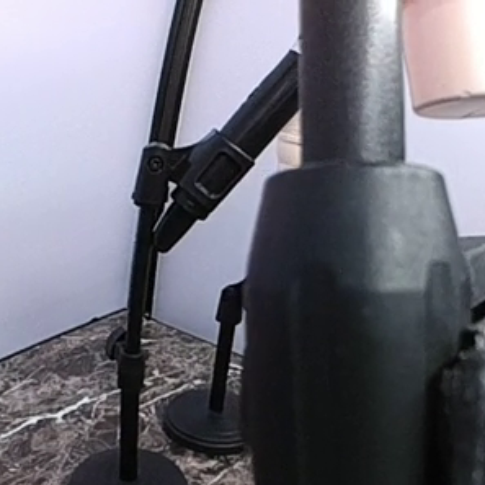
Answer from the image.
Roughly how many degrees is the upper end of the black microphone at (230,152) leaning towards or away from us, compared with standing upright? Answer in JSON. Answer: {"direction": "away", "degrees": 6}
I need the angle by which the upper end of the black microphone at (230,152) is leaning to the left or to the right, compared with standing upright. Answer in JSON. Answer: {"direction": "right", "degrees": 30}
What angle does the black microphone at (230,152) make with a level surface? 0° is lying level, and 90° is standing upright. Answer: 59°.
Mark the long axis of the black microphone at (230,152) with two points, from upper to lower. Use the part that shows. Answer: (311,63) and (155,246)
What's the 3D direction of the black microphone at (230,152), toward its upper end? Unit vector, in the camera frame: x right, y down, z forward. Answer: [0.63, -0.77, -0.11]
